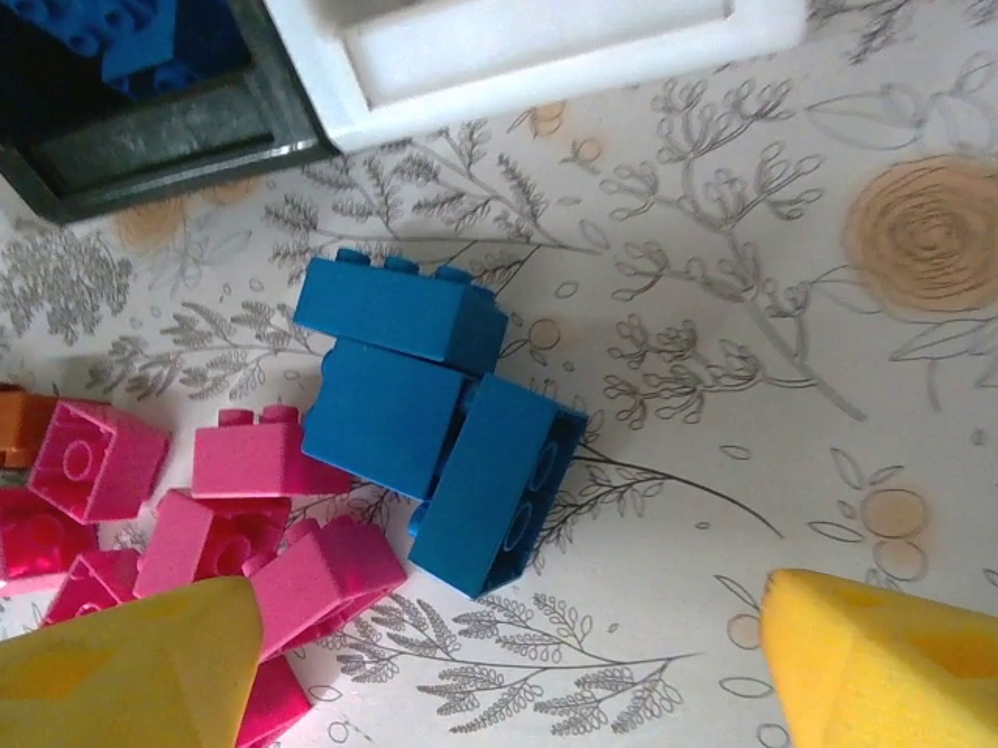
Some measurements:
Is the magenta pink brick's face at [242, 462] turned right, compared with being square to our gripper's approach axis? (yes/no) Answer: No.
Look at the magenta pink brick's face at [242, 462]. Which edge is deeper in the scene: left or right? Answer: Left.
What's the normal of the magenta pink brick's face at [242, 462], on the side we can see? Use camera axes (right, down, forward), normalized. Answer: x=-0.35, y=-0.15, z=-0.92
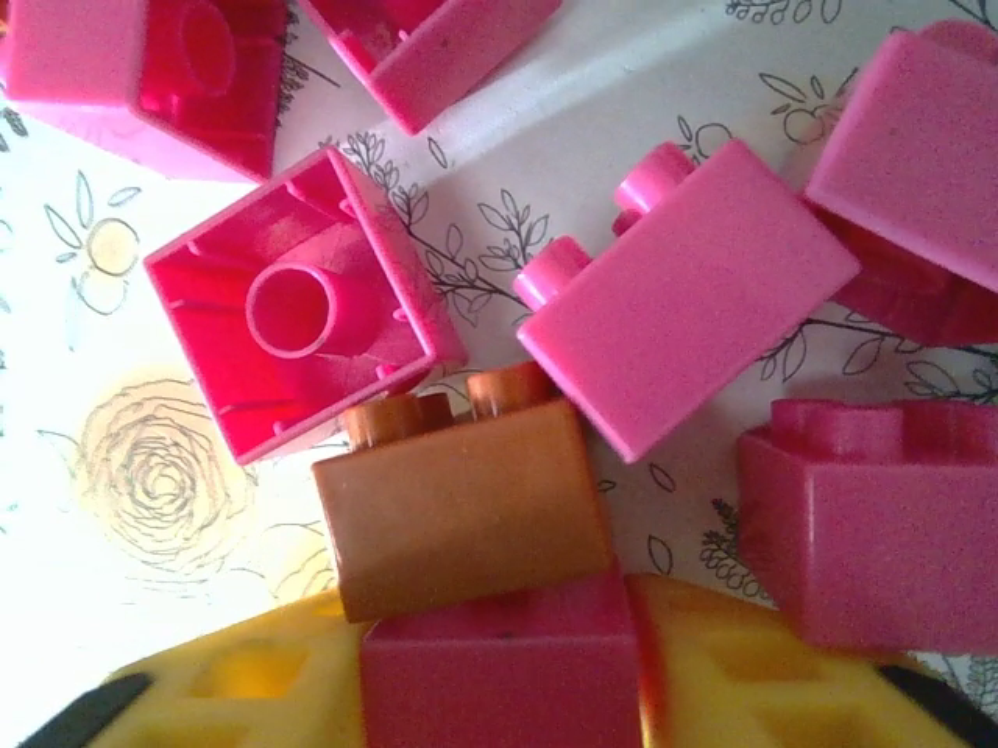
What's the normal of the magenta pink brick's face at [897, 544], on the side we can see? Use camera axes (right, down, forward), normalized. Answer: x=-0.18, y=0.00, z=-0.98
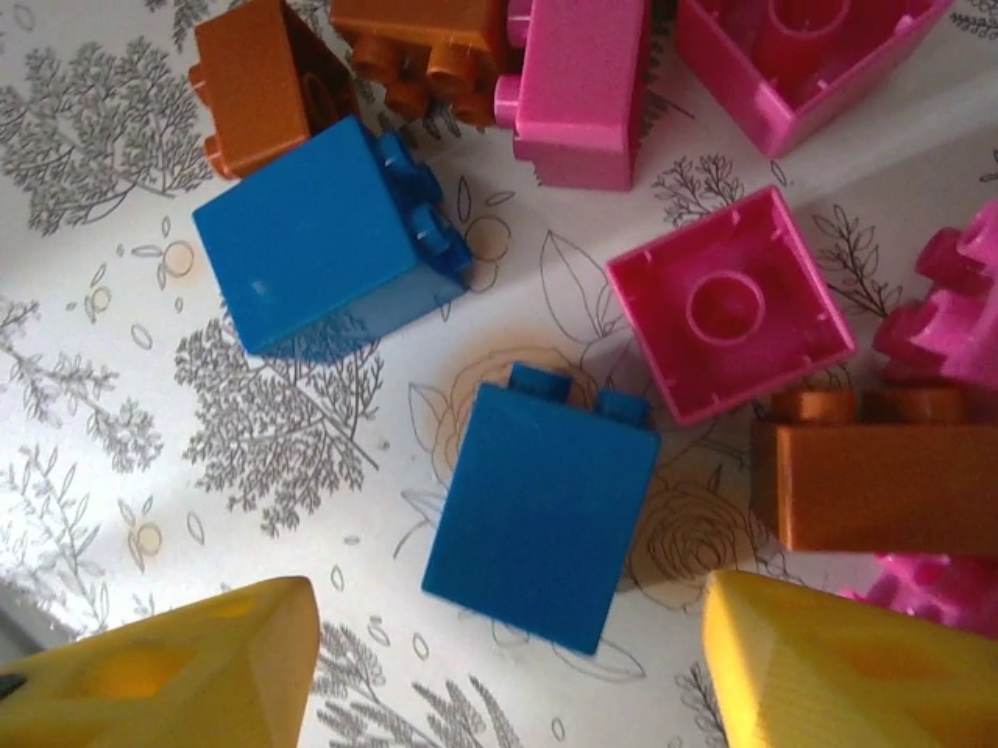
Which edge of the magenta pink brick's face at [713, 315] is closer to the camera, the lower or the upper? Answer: Lower.
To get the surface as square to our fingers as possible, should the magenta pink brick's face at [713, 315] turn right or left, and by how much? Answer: Turn it 7° right.
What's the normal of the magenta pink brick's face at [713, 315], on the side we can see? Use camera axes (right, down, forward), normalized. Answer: x=-0.11, y=-0.18, z=-0.98
